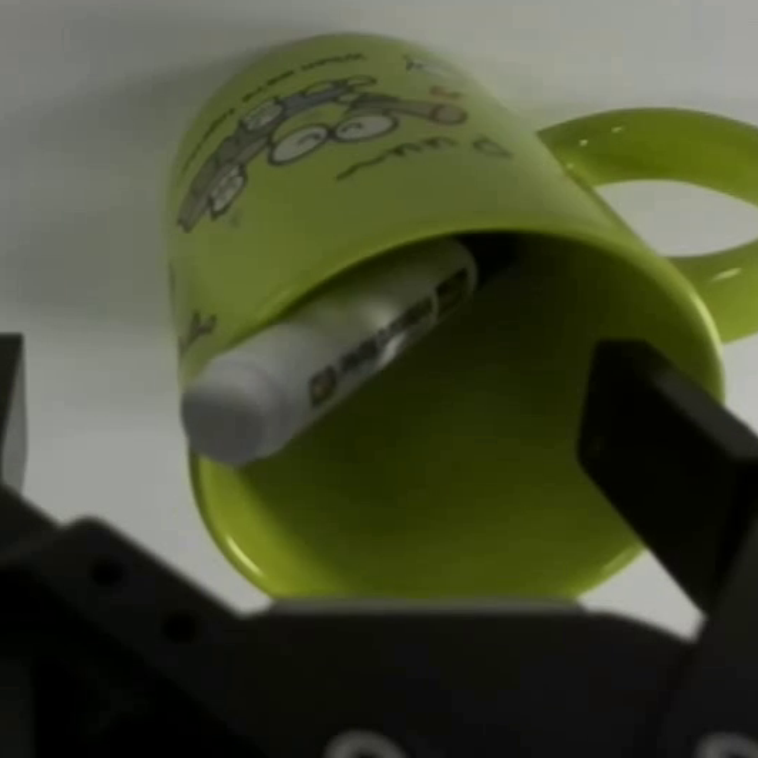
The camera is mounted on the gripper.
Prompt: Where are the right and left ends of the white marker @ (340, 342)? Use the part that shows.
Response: (495, 234) and (191, 445)

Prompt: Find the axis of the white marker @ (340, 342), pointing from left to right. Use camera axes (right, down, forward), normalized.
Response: (0.40, -0.33, 0.86)

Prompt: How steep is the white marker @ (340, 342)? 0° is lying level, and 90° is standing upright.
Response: 51°

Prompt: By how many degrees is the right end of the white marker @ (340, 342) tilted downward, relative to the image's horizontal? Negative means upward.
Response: -35

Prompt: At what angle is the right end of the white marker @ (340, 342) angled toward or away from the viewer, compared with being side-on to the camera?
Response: 61° away

